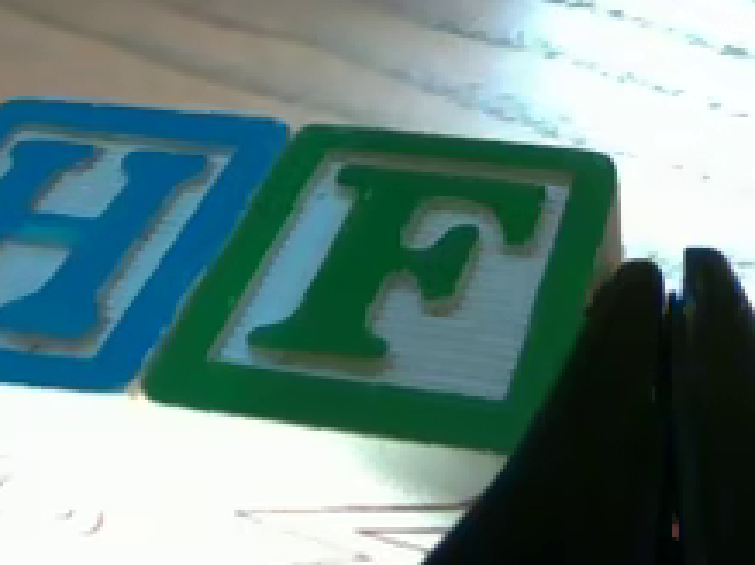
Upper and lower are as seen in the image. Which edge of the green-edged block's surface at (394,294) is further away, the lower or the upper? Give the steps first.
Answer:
Normal (right, down, forward): [-0.18, -0.65, -0.73]
Result: Upper
